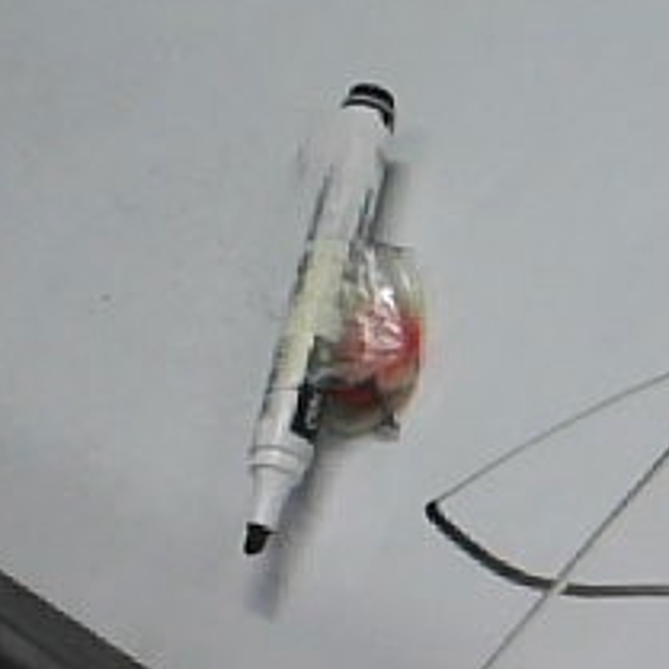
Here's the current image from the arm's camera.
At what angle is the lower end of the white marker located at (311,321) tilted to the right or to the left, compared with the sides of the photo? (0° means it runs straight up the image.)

15° left

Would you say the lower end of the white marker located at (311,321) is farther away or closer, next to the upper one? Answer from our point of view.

closer

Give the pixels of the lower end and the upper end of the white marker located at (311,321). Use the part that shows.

(249,552) and (374,85)

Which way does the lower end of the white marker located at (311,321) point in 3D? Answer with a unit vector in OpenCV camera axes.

(-0.23, 0.84, -0.49)

